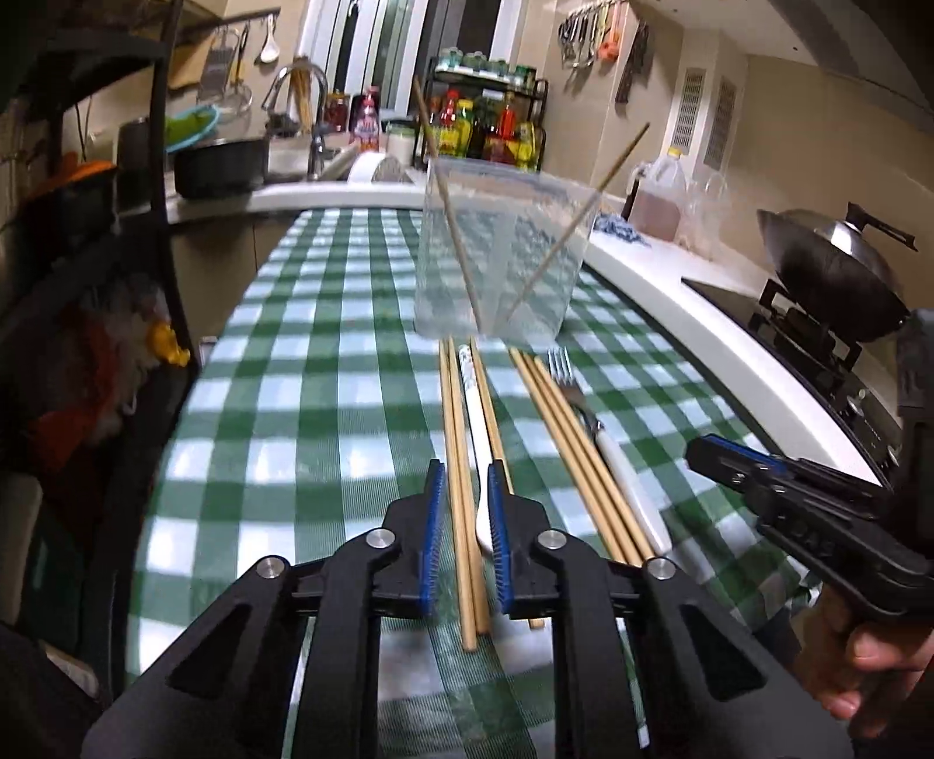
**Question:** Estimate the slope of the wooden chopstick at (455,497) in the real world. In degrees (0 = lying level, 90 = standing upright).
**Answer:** 0°

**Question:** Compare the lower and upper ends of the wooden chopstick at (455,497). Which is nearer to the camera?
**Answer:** Lower

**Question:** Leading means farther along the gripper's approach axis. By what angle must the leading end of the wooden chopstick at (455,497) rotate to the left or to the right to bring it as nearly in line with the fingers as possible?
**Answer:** Turn it right by 6°

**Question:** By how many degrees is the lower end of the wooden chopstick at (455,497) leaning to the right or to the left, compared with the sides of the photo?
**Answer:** Right by 5°

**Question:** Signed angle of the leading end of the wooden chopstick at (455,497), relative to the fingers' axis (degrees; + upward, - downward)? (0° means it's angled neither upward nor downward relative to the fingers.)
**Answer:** 24

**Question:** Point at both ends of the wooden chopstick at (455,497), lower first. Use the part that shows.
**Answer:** (471,651) and (442,341)

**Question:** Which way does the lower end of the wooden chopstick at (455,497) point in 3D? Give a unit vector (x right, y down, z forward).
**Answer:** [0.09, 0.63, -0.77]

